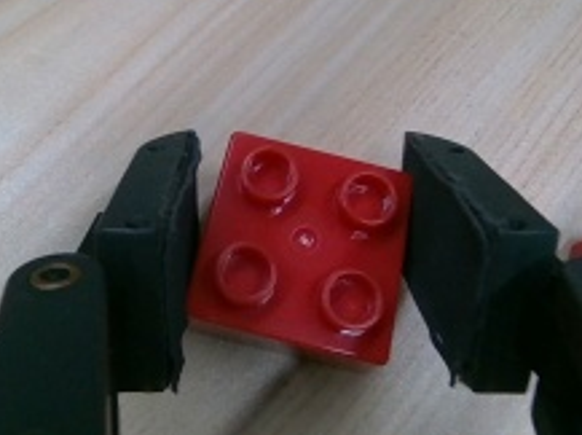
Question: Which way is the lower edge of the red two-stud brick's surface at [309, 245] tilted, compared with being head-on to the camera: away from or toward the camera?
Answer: toward

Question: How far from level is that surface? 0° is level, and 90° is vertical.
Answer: 3°

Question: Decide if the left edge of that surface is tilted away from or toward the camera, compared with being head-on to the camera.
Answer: toward

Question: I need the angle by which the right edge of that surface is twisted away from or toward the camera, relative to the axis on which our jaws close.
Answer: away by 3°

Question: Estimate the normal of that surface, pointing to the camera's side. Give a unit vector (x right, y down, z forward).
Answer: x=0.12, y=-0.23, z=-0.97

